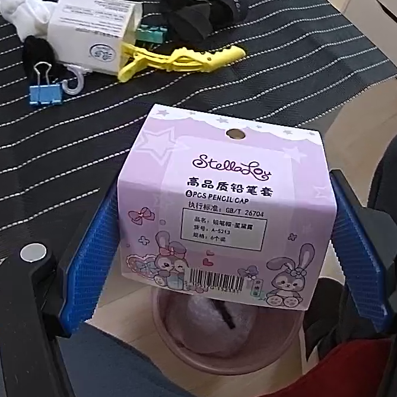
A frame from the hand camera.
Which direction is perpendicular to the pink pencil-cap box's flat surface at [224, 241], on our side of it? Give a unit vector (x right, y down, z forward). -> x=-0.14, y=0.44, z=-0.89
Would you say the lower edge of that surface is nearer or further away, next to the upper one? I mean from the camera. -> Further away.
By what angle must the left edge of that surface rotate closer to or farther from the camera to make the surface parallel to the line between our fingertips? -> Turn it 5 deg closer to the camera.
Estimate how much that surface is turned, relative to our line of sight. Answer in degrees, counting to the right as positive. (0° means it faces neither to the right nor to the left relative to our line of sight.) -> -5
